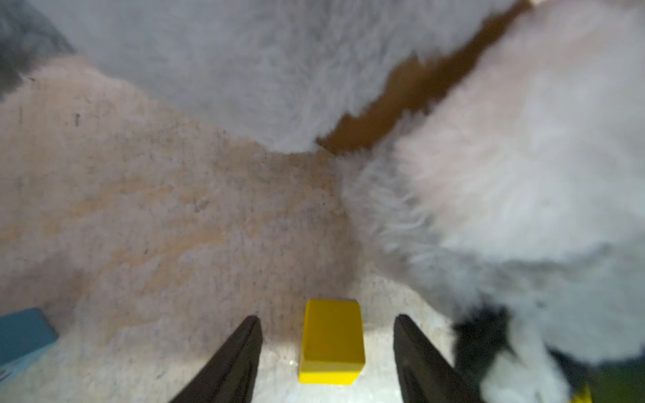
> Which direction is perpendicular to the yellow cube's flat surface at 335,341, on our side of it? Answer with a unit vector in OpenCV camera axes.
[0.10, -0.79, -0.60]
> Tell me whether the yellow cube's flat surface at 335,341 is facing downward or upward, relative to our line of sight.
up
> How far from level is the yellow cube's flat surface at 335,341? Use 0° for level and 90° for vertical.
45 degrees
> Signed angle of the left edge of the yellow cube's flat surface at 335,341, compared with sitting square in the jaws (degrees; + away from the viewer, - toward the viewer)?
-7
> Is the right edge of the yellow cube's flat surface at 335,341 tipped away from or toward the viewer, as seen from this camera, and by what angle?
away by 9 degrees
